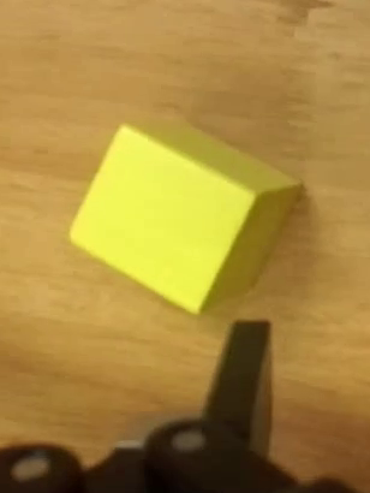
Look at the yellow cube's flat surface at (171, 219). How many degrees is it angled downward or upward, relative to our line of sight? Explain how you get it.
Normal (right, down, forward): [-0.38, -0.01, -0.92]
Result: upward by 3°
